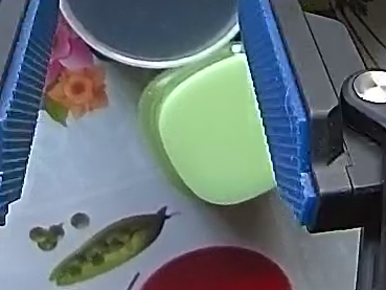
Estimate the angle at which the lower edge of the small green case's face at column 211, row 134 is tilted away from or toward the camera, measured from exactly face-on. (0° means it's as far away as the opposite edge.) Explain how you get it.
Normal (right, down, forward): x=0.11, y=0.14, z=-0.98
Result: 7° away from the camera

